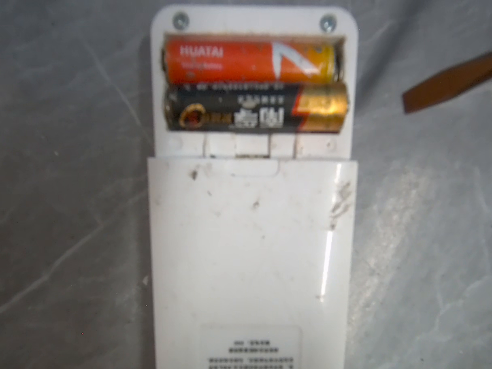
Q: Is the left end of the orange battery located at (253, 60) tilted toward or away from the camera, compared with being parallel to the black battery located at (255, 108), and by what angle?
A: 2° toward the camera
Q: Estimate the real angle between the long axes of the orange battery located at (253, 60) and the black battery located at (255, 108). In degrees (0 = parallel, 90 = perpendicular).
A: 2°
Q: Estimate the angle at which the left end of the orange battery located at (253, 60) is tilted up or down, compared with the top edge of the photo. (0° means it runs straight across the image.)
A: 2° up
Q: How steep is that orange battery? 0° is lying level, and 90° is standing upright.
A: 2°
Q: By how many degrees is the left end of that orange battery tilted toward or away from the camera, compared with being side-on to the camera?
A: 1° toward the camera
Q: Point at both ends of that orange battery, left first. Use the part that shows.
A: (162, 57) and (342, 64)
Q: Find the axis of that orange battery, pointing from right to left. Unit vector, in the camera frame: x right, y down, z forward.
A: [-1.00, -0.02, 0.00]
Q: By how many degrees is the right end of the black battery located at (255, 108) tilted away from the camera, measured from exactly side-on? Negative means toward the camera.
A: -1
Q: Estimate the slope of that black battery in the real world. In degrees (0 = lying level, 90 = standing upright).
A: 1°
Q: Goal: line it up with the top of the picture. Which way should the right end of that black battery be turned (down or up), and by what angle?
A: turn it 1° up
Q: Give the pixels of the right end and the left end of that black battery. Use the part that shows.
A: (347, 109) and (164, 107)
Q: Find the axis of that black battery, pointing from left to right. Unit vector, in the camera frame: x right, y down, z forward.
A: [1.00, 0.01, -0.04]
